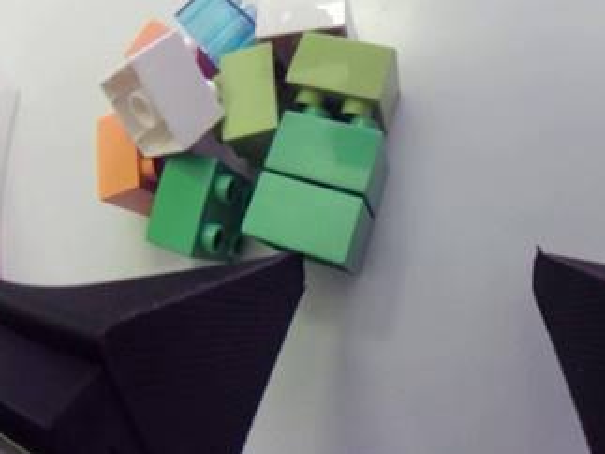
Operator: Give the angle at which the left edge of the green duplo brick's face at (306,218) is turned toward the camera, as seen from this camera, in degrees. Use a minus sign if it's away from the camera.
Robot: -15
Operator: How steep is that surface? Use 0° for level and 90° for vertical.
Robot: 2°
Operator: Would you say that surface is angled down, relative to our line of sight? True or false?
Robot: False
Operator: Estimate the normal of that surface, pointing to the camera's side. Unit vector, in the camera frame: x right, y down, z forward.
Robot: (-0.26, -0.16, -0.95)
